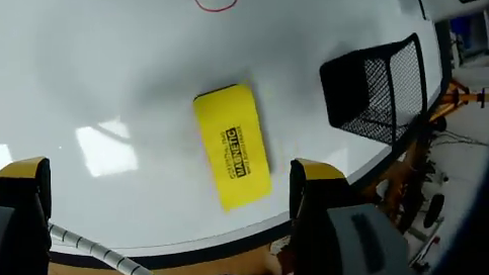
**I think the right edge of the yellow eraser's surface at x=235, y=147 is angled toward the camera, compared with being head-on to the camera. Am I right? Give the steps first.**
Normal (right, down, forward): x=0.27, y=0.24, z=-0.93
Result: no

